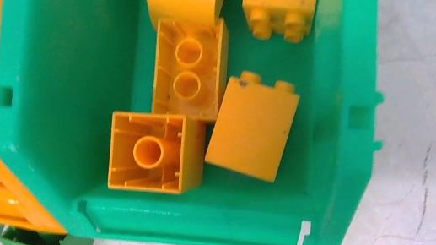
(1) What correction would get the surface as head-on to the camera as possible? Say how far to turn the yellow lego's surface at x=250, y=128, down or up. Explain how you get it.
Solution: Normal (right, down, forward): x=-0.20, y=-0.10, z=-0.97
Result: Turn it 5° down.
